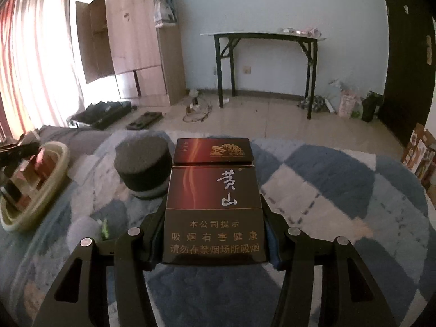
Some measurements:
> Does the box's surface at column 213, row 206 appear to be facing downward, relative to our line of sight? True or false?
false
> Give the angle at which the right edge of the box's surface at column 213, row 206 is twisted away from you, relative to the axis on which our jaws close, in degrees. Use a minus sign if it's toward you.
-2
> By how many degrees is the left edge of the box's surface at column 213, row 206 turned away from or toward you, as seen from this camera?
1 degree away from me
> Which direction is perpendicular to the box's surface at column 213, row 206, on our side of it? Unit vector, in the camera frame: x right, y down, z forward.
(0.00, -0.59, -0.81)
